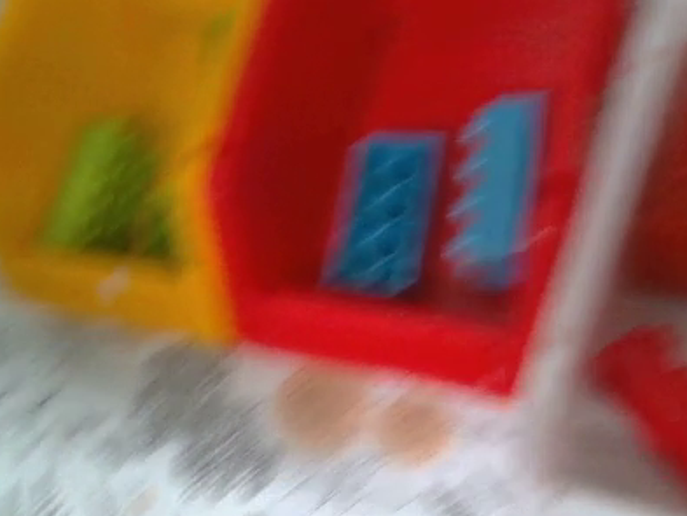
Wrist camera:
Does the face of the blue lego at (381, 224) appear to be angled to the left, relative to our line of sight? Yep
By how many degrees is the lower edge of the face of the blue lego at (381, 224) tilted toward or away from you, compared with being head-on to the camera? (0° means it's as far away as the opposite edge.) 24 deg toward me
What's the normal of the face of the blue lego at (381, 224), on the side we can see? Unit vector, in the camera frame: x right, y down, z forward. [-0.19, -0.36, -0.91]
